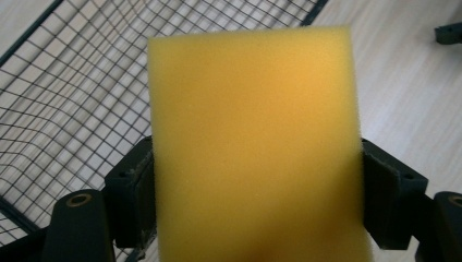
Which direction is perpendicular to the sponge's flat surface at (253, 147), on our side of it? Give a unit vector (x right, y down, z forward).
(0.02, -0.03, -1.00)
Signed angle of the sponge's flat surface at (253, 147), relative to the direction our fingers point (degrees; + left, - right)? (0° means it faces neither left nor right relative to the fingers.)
-1
